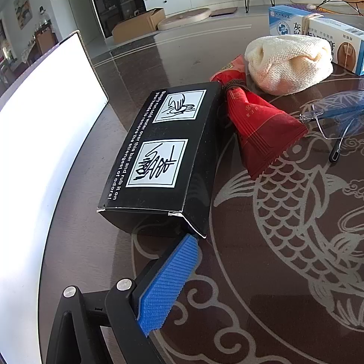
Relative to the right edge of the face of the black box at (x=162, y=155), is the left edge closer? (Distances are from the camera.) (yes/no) no
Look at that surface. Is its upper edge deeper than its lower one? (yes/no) yes
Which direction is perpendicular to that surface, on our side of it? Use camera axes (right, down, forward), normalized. [-0.37, -0.52, -0.77]
